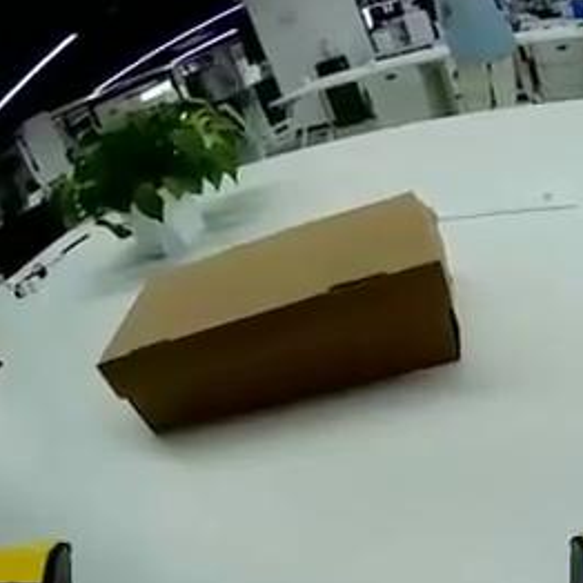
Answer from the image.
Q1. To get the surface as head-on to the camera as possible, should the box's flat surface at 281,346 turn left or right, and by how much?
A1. Turn it 7° right

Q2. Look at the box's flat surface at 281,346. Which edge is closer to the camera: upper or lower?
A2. Upper

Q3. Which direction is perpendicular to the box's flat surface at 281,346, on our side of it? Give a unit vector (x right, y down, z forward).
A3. (-0.08, 0.53, -0.85)

